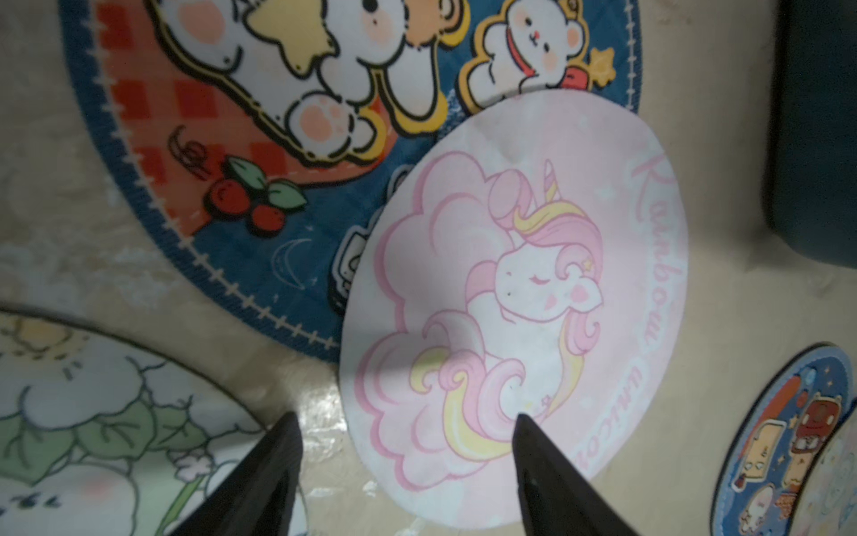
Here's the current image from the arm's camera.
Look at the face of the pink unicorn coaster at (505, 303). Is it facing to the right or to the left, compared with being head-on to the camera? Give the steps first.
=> Normal (right, down, forward): x=0.37, y=0.23, z=-0.90
Result: Right.
